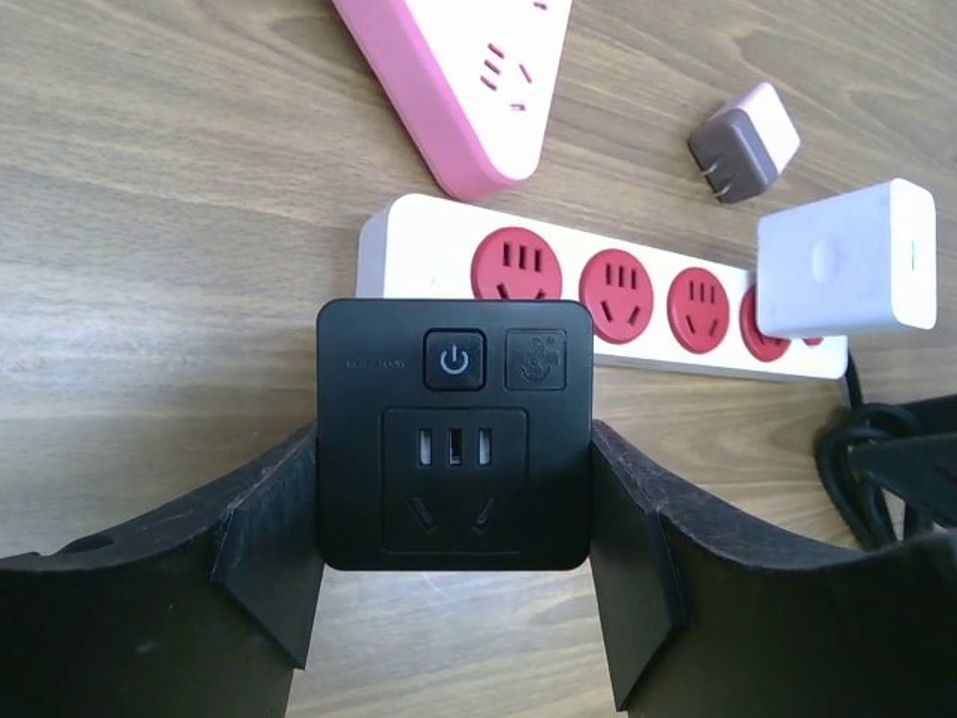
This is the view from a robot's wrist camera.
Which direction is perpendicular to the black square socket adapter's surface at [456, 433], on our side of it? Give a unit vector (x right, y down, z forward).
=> (0.02, -0.05, -1.00)
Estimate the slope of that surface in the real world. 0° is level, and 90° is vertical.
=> 27°
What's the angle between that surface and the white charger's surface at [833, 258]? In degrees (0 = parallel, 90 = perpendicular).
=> 62°
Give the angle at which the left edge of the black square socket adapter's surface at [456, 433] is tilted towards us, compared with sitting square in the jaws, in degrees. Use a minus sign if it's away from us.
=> 2
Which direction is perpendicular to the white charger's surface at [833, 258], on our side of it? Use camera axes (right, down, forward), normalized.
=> (-0.87, -0.10, -0.48)
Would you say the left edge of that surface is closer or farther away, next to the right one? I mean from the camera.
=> farther away
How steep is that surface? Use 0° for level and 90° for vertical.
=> 89°
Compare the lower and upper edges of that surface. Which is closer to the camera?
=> the lower edge
